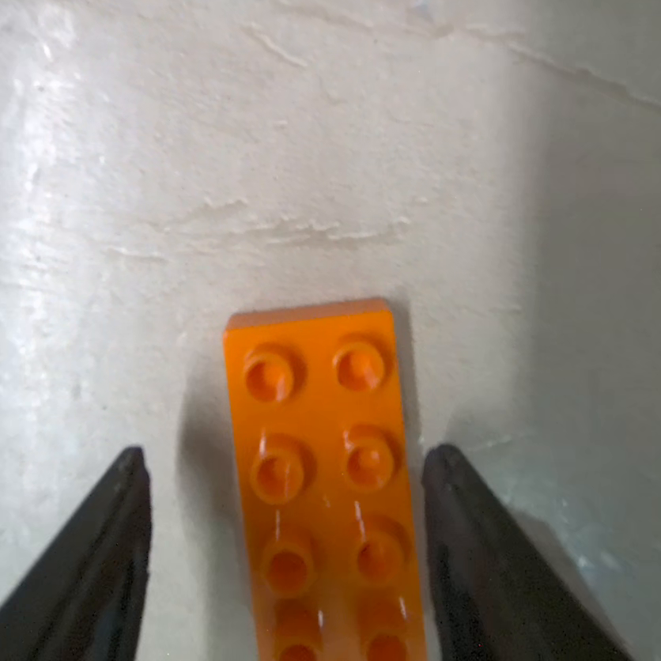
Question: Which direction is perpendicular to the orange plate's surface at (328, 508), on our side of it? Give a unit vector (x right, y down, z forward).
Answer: x=0.08, y=0.24, z=-0.97

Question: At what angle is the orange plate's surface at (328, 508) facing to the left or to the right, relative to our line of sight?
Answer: right by 5 deg

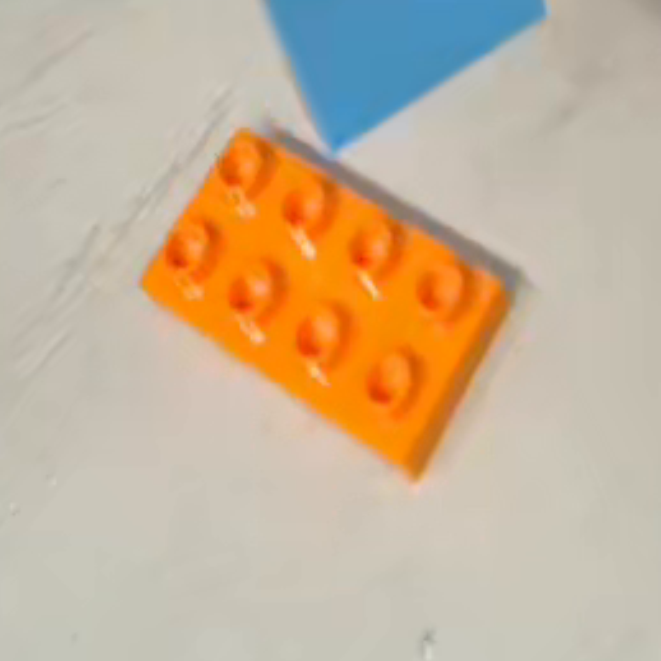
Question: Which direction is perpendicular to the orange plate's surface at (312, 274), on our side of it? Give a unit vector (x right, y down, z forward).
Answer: x=-0.34, y=-0.33, z=-0.88

